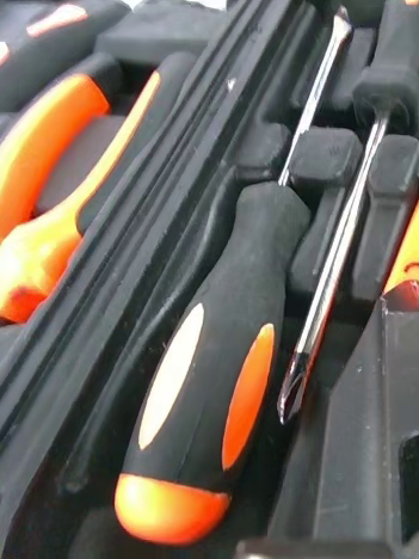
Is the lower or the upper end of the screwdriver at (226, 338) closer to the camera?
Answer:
Lower
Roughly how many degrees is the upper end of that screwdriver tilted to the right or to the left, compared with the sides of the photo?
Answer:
Right by 20 deg
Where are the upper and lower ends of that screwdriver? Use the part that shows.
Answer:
(288, 166) and (153, 541)
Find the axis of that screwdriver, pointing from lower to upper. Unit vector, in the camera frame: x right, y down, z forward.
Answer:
(0.33, -0.84, 0.43)
